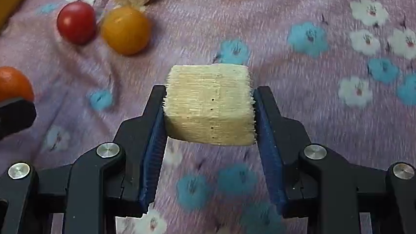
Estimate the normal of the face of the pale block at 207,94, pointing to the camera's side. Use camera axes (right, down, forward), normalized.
[-0.13, -0.40, -0.91]
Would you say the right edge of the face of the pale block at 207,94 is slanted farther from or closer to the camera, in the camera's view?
Closer
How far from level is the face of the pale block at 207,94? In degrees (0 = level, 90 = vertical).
6°
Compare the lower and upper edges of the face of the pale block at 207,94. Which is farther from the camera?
Upper
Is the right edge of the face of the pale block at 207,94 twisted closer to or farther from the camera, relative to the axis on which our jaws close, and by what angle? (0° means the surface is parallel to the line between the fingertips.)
Closer by 7°
